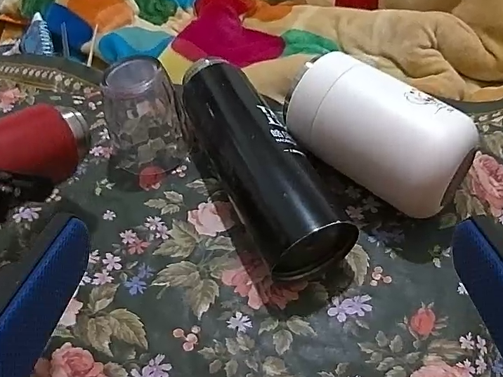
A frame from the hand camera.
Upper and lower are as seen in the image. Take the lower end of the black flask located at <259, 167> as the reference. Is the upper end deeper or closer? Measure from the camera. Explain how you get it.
Ends: upper <198, 61>; lower <321, 272>
Axis, lower to upper (right, down, forward): (-0.38, -0.71, 0.59)
Result: Deeper

